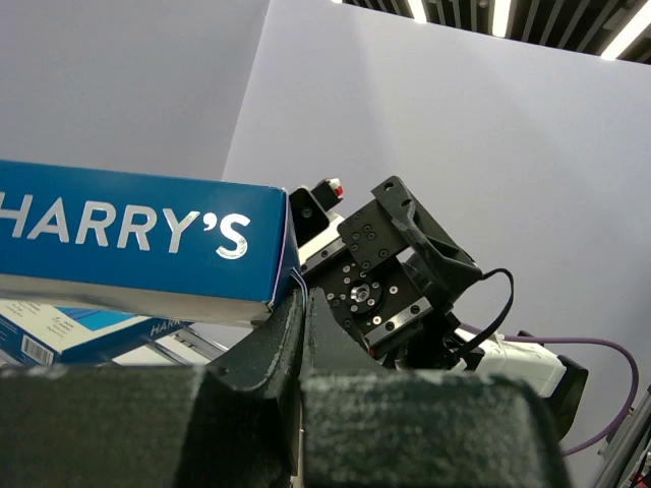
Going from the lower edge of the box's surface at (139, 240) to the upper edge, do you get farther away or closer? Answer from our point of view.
farther away
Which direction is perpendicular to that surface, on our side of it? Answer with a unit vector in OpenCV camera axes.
[0.03, -0.32, -0.95]
